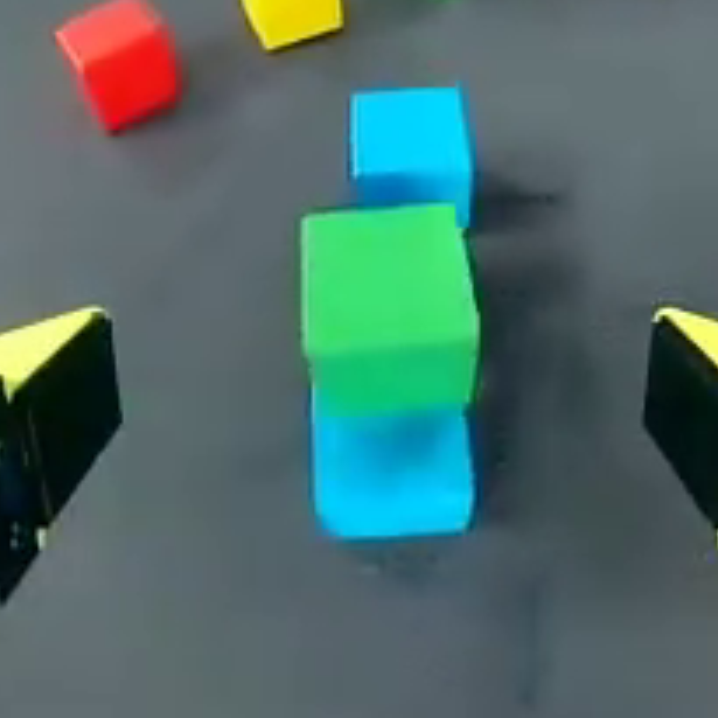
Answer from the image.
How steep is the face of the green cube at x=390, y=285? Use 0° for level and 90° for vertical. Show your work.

Normal (right, down, forward): x=-0.12, y=-0.42, z=-0.90
Up: x=-0.08, y=-0.43, z=-0.90
Result: 2 deg

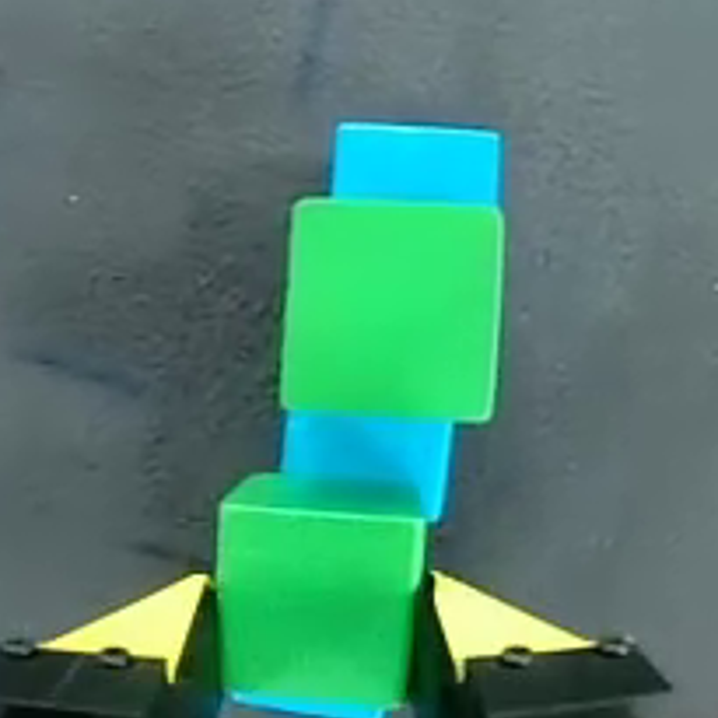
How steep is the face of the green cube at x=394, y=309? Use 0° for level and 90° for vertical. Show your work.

Normal (right, down, forward): x=-0.09, y=0.04, z=-1.00
Up: x=-0.08, y=0.01, z=-1.00
Result: 2 deg

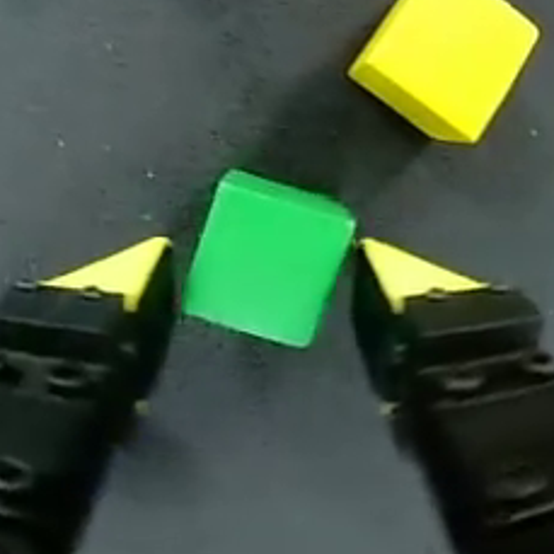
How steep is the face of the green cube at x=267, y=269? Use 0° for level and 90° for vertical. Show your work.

Normal (right, down, forward): x=0.02, y=0.34, z=-0.94
Up: x=0.00, y=0.29, z=-0.96
Result: 3 deg

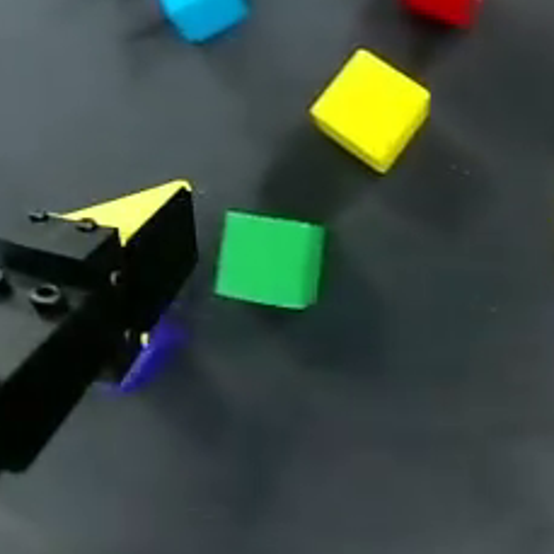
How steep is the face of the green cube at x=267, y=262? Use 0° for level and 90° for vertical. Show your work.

Normal (right, down, forward): x=-0.24, y=0.01, z=-0.97
Up: x=-0.25, y=0.03, z=-0.97
Result: 1 deg

